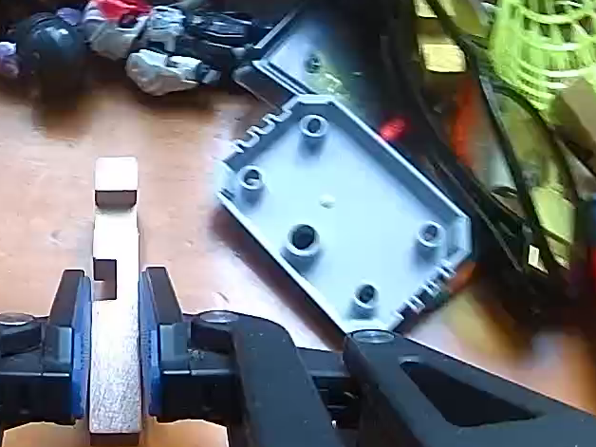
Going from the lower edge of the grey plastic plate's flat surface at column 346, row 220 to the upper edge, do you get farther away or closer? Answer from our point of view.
Farther away.
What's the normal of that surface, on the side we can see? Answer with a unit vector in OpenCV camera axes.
[-0.03, -0.42, -0.90]
